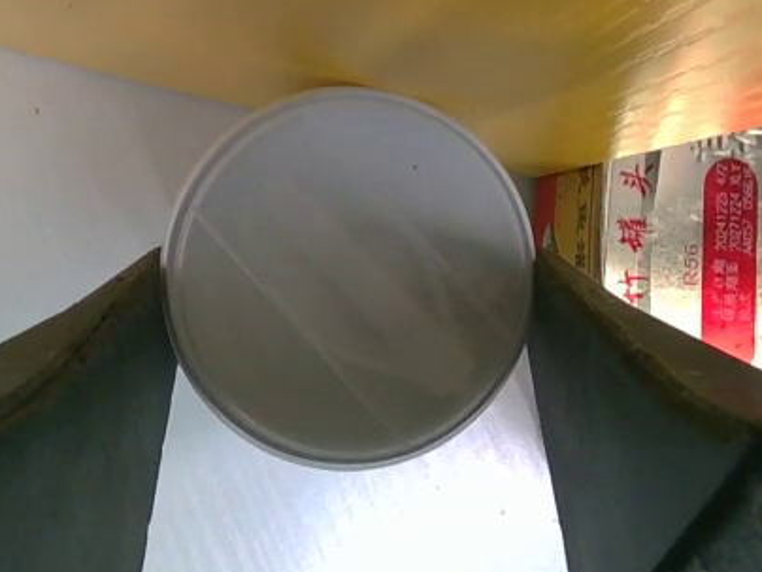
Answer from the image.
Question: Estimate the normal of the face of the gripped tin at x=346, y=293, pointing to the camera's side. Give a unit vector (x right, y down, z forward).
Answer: x=0.11, y=0.08, z=-0.99

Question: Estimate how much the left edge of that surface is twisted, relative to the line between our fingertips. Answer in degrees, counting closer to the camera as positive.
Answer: 5

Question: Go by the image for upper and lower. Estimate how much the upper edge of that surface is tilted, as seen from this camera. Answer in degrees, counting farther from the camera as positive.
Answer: -5

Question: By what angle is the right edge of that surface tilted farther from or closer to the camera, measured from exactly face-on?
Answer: 3° farther from the camera

